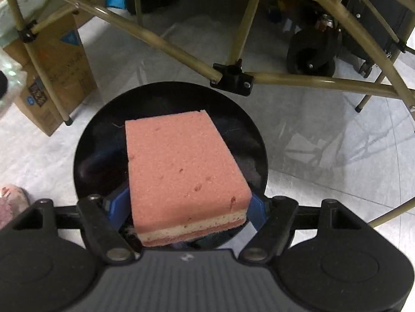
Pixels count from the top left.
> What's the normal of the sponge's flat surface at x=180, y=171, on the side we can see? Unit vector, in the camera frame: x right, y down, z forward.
x=0.05, y=-0.72, z=-0.69
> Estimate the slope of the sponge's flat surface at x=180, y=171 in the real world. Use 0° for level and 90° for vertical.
20°
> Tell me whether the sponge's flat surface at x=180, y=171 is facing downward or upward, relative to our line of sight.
Upward
